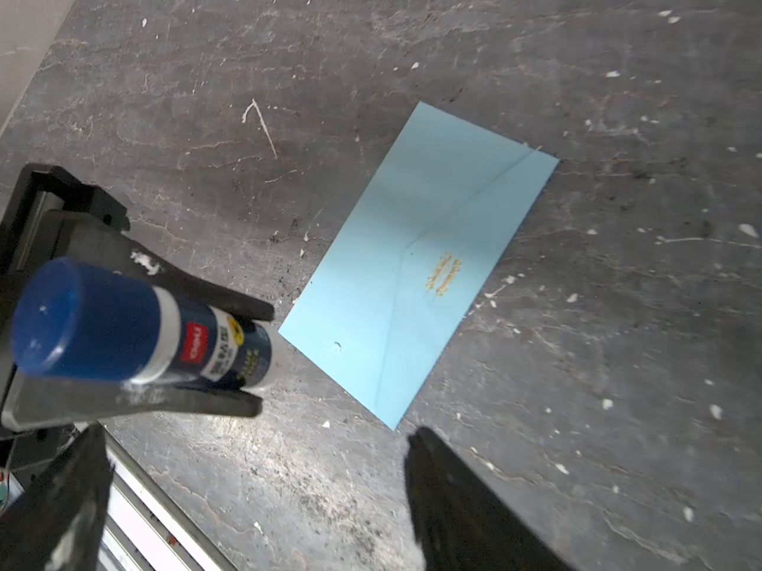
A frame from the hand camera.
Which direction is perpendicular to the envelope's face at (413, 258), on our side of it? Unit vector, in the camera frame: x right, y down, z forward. [-0.09, -0.12, -0.99]
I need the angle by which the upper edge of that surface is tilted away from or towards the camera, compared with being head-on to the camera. 11° away
